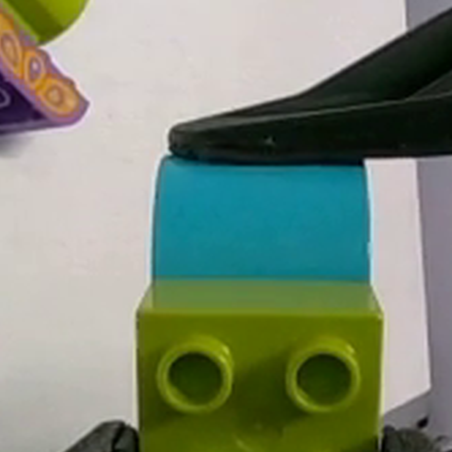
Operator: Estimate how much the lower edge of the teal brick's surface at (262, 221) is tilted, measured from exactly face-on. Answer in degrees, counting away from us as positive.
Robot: -23
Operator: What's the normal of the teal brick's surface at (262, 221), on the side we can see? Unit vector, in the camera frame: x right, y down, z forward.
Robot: x=-0.01, y=-0.39, z=-0.92
